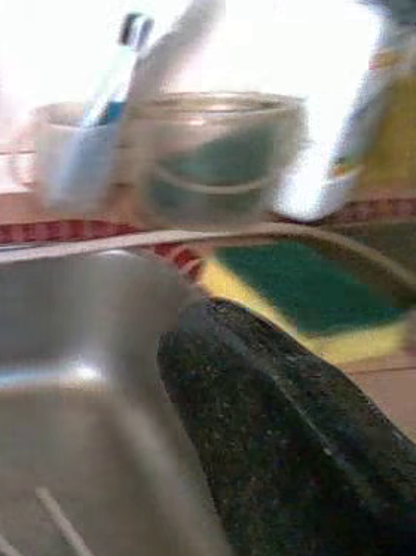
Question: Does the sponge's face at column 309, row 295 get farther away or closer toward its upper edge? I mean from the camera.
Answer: Farther away.

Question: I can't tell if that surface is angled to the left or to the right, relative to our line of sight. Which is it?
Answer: To the right.

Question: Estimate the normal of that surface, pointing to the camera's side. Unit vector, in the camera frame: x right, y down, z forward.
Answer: x=0.22, y=-0.80, z=-0.55

